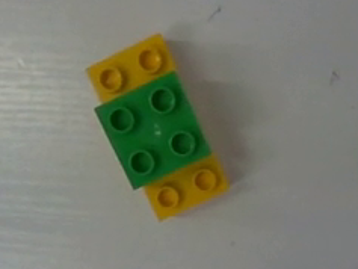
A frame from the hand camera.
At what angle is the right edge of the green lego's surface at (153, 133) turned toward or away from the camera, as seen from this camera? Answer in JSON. {"direction": "toward", "degrees": 5}
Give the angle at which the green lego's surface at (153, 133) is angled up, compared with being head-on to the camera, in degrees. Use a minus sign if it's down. -3
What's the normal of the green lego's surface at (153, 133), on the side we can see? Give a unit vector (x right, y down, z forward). [-0.05, 0.06, -1.00]
